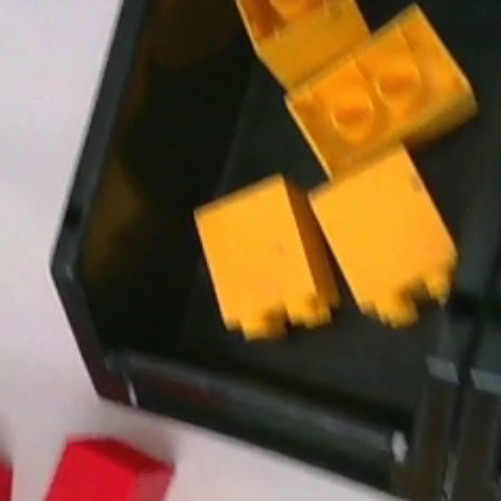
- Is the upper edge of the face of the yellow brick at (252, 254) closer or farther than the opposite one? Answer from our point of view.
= Farther.
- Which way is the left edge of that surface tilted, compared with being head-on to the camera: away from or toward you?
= Away.
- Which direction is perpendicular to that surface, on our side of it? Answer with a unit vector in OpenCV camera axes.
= [-0.35, -0.14, -0.93]
